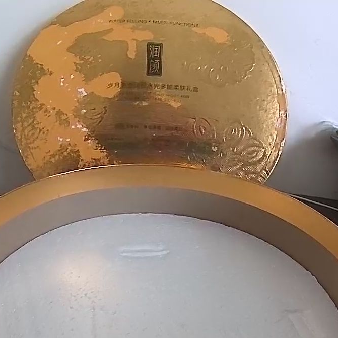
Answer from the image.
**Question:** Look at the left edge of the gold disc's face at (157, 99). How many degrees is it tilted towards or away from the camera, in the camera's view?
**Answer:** 5° towards

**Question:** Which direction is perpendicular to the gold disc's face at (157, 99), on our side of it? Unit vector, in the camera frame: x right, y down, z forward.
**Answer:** (0.11, 0.05, -0.99)

